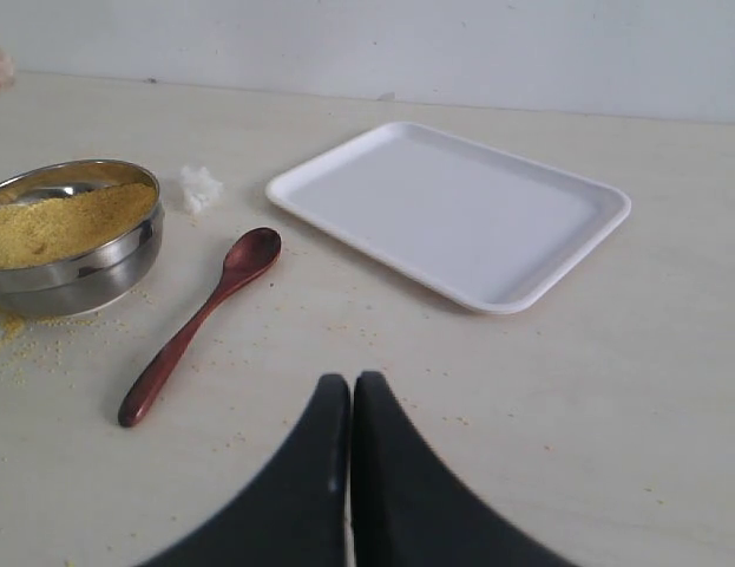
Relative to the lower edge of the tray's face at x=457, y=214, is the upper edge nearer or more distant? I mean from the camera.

more distant

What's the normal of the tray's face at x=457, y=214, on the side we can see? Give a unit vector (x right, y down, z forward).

x=-0.04, y=-0.77, z=-0.64

